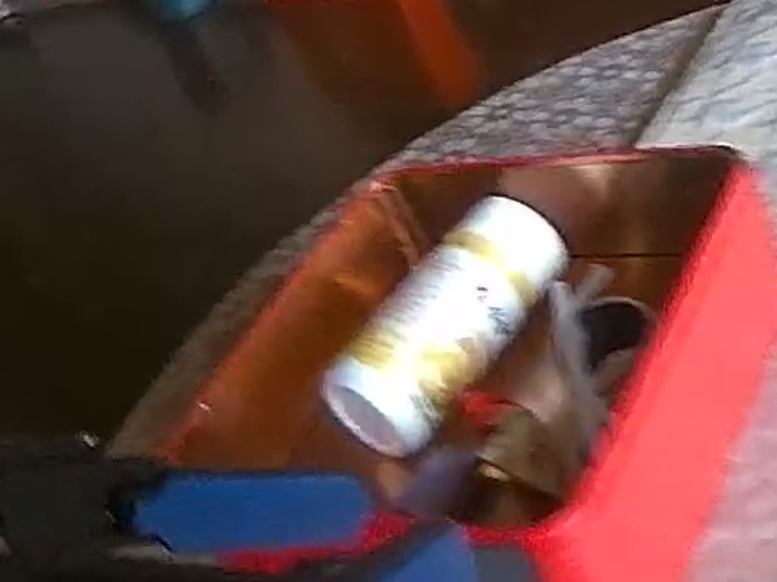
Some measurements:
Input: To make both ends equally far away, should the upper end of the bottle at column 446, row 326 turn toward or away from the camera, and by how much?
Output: Turn it 26 degrees toward the camera.
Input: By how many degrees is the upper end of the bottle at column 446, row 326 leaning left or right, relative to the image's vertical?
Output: 39 degrees right.
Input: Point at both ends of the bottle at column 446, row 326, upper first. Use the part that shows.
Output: column 539, row 214 and column 356, row 439
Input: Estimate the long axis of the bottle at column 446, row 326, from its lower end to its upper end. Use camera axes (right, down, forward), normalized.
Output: x=0.60, y=-0.68, z=0.42
